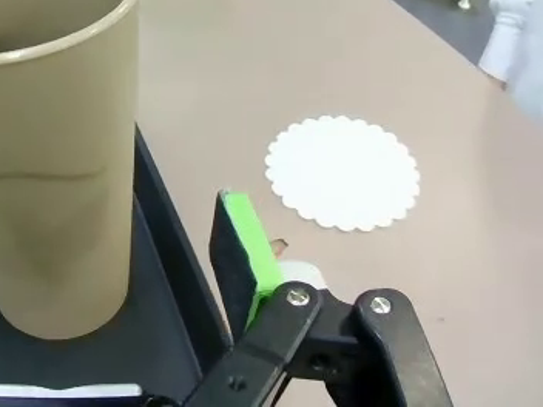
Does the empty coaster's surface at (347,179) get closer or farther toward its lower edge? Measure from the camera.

Closer

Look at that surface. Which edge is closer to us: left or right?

Left

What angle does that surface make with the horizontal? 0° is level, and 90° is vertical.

1 degree

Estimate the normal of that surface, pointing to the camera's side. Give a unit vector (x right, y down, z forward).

x=0.12, y=-0.68, z=-0.73

